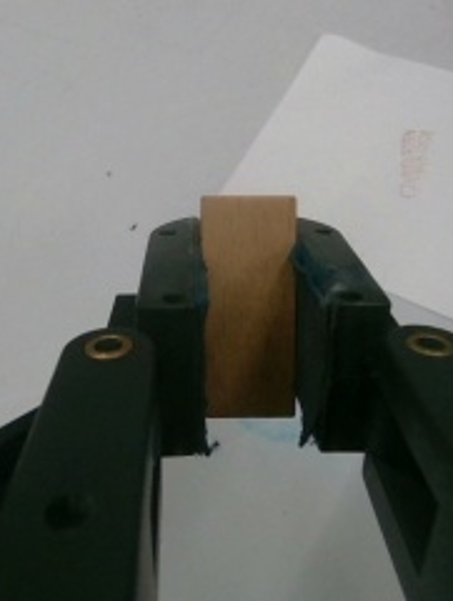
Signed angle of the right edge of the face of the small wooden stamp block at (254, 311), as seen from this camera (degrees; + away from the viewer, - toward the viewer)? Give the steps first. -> Normal (right, down, forward): [0.05, 0.19, -0.98]
Result: 6
